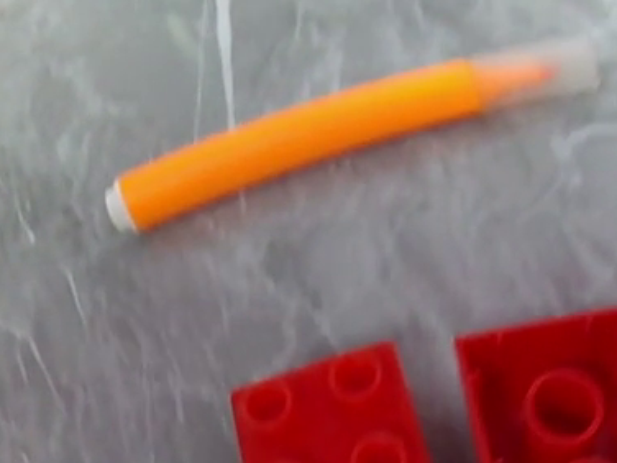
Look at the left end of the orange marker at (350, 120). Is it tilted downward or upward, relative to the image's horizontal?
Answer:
Down
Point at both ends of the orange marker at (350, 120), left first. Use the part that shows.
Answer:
(109, 216) and (597, 60)
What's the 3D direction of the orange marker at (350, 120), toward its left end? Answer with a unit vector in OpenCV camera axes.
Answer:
(-0.94, 0.35, 0.03)
